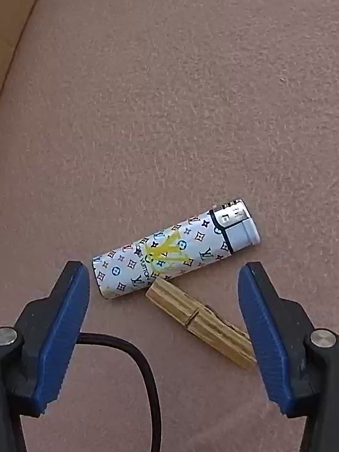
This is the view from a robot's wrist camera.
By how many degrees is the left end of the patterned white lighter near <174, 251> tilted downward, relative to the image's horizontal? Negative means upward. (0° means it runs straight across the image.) 22
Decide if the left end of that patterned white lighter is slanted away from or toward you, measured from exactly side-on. Away.
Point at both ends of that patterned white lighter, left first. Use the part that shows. <95, 282> and <252, 217>
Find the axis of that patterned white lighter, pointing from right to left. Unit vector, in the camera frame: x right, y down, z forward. [-0.89, 0.39, 0.23]
